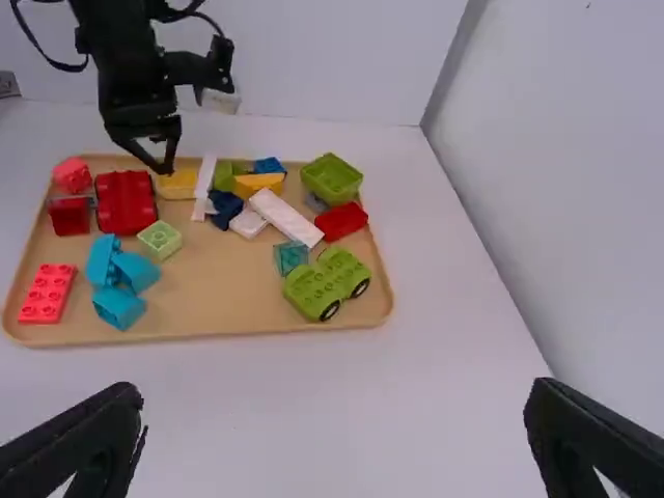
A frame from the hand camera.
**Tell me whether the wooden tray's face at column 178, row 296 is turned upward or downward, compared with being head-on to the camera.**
Up

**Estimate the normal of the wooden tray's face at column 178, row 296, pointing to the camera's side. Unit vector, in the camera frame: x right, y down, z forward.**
[0.20, -0.65, -0.73]

